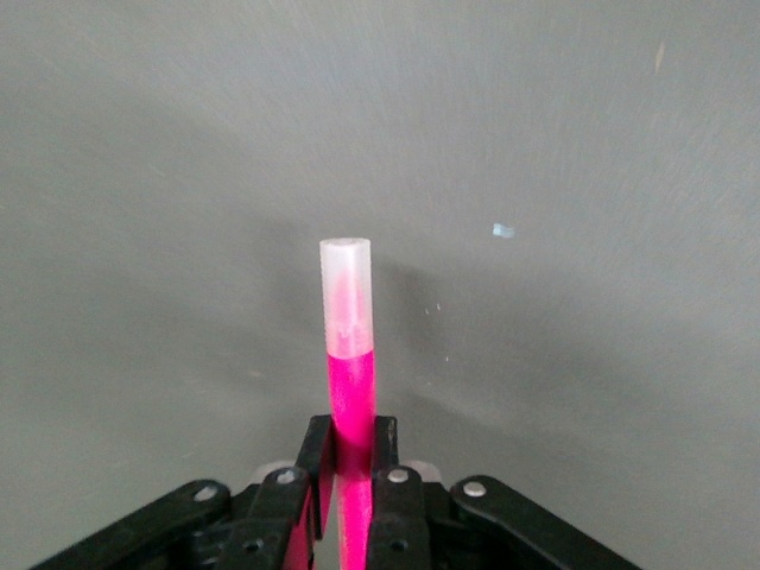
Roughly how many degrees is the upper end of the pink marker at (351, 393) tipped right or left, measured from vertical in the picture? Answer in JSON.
{"direction": "left", "degrees": 2}
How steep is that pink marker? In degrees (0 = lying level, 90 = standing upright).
4 degrees
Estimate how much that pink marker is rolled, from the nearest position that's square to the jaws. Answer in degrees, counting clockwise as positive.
0
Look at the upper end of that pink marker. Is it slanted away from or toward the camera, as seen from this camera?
toward
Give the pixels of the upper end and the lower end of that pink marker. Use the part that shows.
(346, 238) and (357, 569)
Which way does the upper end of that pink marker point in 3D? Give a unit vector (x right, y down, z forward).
[-0.02, -0.98, -0.20]
